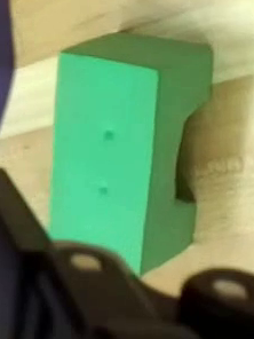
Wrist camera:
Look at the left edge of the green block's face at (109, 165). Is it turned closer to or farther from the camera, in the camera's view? farther from the camera
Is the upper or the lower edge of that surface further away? the lower edge
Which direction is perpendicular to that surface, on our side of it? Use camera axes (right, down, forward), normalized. x=-0.47, y=0.29, z=-0.83
